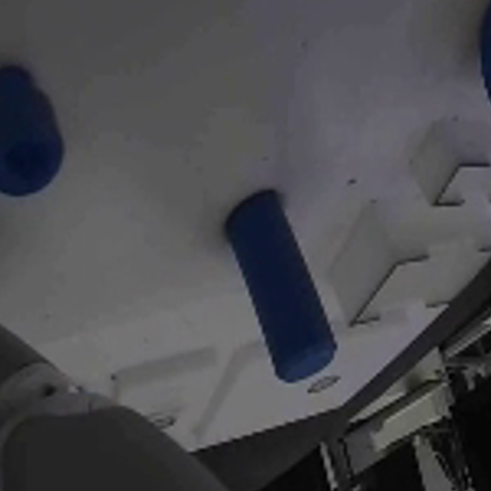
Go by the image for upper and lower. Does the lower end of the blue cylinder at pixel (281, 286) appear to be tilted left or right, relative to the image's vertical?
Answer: right
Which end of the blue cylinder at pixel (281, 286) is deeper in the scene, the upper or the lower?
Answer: upper
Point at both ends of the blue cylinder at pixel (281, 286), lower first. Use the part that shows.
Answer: (314, 374) and (243, 201)
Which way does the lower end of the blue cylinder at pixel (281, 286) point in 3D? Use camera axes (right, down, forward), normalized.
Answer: (0.41, 0.78, -0.47)
